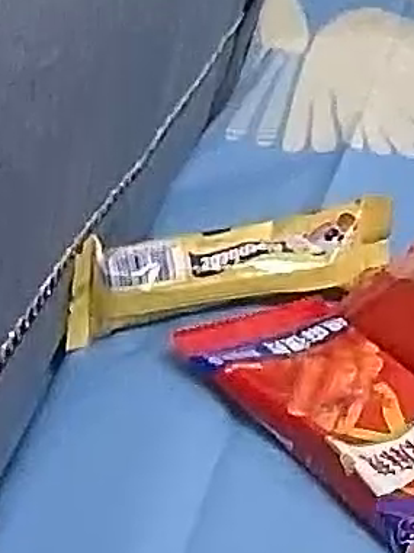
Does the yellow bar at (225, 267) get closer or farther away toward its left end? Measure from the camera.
Closer

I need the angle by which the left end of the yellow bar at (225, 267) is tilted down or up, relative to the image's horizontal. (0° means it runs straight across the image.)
11° down

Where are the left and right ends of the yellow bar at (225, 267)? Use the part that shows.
(56, 302) and (396, 237)

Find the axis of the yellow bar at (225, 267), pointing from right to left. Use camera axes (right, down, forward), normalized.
x=-0.97, y=0.18, z=-0.19

